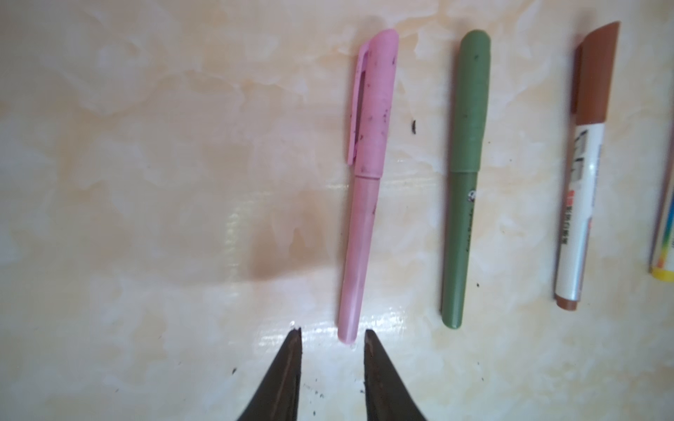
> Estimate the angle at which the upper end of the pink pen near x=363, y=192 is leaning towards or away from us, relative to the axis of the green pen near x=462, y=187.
Away by 2°.
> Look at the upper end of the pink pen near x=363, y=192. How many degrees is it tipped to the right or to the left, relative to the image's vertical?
Right by 6°.
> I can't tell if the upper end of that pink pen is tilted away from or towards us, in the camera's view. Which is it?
Towards.
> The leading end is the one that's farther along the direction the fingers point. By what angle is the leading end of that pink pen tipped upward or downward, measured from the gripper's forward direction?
Up by 73°.
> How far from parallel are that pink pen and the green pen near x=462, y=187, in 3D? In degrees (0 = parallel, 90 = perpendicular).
6°.
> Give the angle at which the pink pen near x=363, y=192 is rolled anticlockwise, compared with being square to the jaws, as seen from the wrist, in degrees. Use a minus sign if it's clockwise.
-5
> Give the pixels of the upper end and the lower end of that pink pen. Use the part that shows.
x=380, y=28 and x=347, y=343
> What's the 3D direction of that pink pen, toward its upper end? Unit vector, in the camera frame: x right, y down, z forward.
[0.09, -0.98, -0.18]
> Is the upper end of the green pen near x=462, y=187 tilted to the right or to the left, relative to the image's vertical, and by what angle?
Right by 5°.
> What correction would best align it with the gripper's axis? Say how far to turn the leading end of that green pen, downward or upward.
Turn it down by 74°.
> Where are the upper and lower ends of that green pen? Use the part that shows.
x=476, y=29 and x=449, y=327
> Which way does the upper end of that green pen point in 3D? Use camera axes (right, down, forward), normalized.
[-0.01, -0.98, -0.21]
